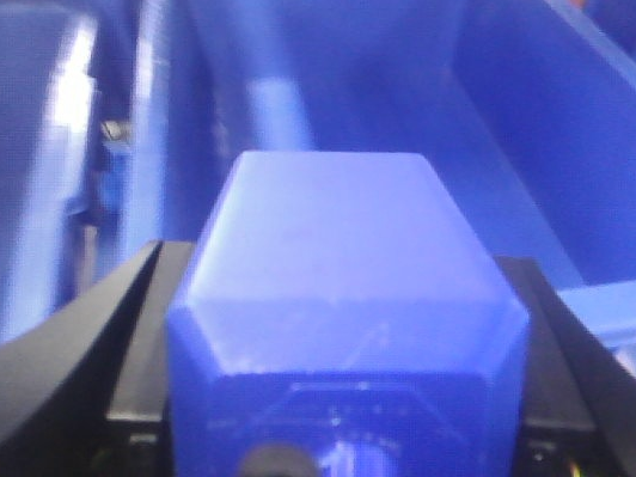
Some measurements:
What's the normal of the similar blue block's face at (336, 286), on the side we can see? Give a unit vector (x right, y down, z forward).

(0.00, -0.88, -0.48)

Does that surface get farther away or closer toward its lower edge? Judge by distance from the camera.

Closer

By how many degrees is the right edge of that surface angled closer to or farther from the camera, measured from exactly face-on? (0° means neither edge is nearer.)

1 degree farther

